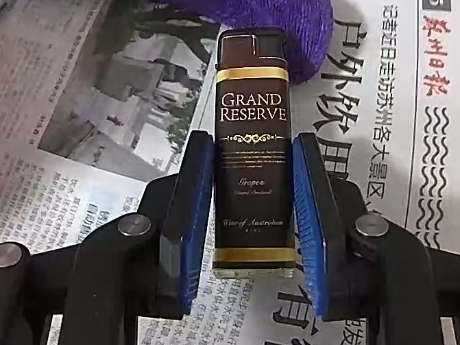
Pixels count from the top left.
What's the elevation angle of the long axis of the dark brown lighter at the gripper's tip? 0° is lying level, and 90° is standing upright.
5 degrees
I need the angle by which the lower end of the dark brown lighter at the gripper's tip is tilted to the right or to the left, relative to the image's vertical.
1 degree right
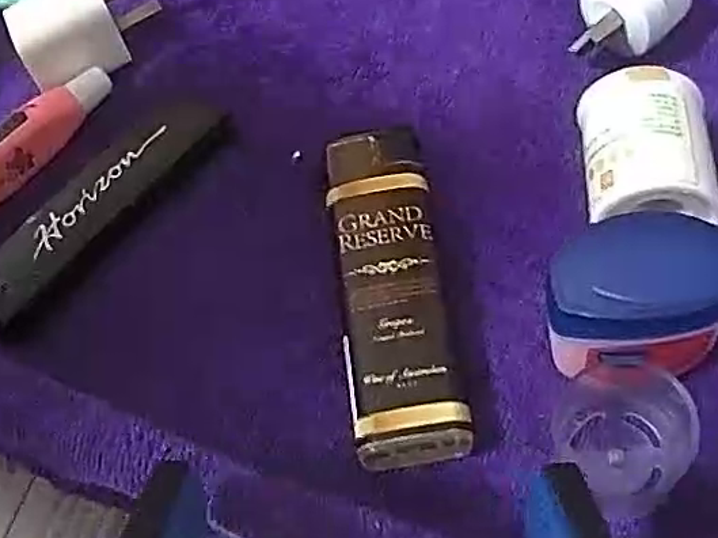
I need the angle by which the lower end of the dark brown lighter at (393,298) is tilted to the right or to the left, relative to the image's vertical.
9 degrees right
